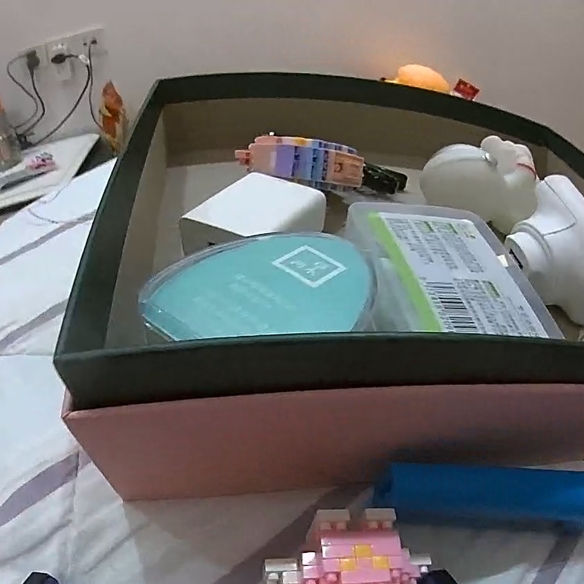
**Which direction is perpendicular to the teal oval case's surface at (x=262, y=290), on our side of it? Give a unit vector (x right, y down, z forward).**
(0.10, -0.77, -0.62)

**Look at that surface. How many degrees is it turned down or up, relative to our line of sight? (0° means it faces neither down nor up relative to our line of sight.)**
up by 51°

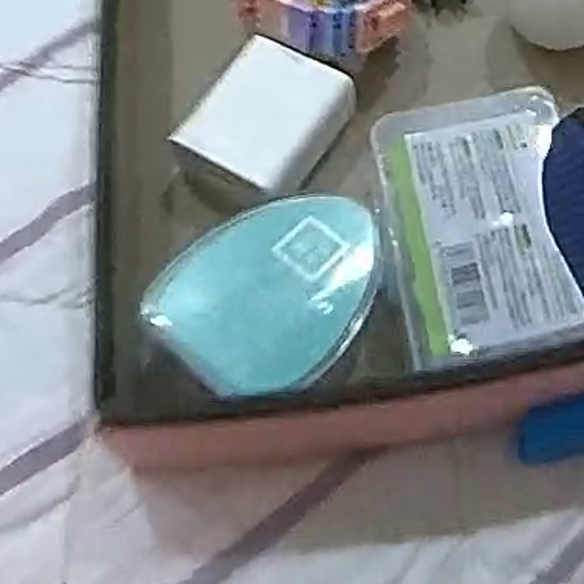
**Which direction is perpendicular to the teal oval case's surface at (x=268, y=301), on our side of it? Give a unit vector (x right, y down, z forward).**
(-0.01, -0.44, -0.90)

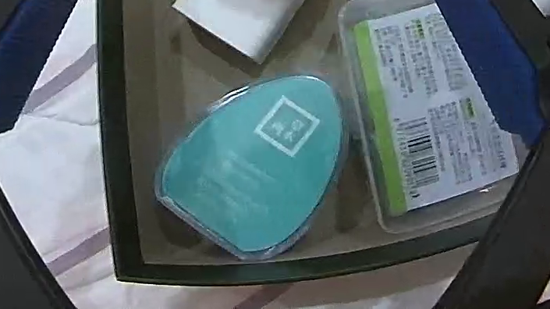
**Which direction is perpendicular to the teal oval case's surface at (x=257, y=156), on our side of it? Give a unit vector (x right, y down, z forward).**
(-0.03, 0.01, -1.00)

